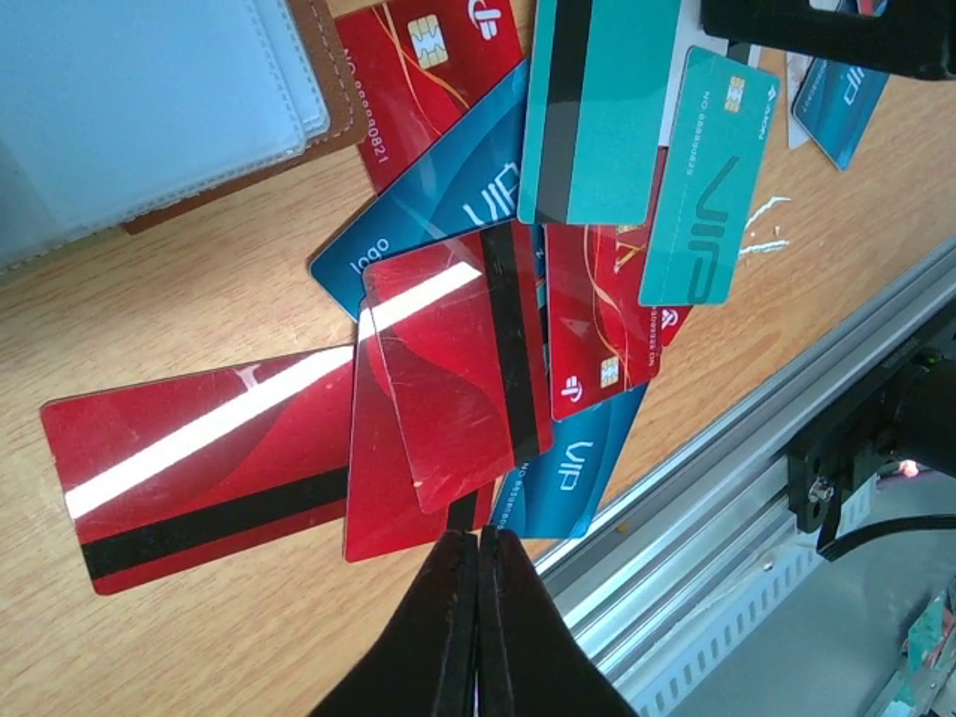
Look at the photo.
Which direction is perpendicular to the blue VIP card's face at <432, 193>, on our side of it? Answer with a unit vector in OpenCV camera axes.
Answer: (0.52, 0.31, -0.80)
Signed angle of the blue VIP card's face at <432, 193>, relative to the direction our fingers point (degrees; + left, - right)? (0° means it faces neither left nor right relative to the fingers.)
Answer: -32
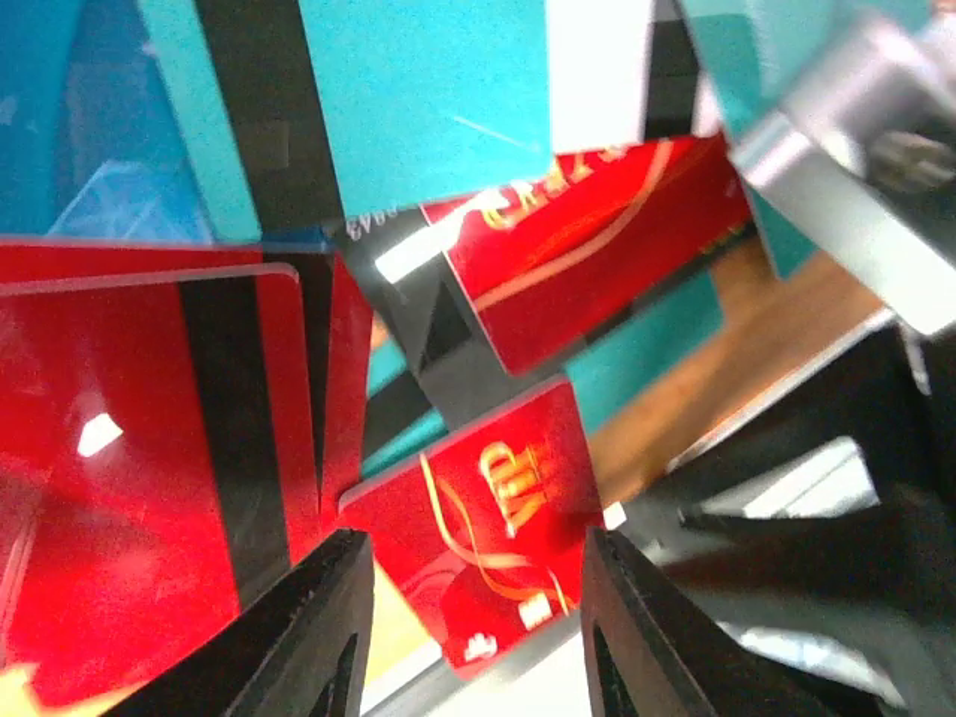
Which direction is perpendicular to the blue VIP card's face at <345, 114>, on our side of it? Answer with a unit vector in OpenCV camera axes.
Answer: (0.40, 0.45, -0.80)
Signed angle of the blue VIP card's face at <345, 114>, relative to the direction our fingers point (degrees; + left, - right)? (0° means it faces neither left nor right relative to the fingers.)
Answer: -24
